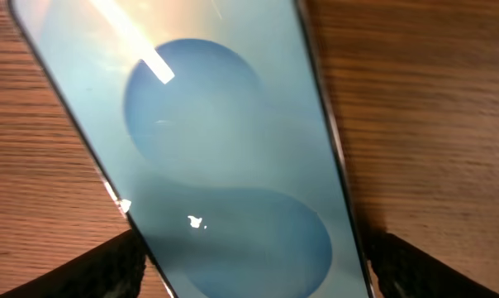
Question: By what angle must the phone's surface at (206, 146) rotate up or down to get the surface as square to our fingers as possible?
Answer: Turn it 6 deg down

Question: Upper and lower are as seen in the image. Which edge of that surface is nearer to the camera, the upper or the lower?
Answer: The upper edge

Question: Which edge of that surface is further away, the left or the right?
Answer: The left edge

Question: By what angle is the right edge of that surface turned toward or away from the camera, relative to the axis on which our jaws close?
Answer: 1 deg toward the camera

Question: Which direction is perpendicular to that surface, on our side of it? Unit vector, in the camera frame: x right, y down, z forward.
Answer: x=-0.08, y=0.34, z=-0.94

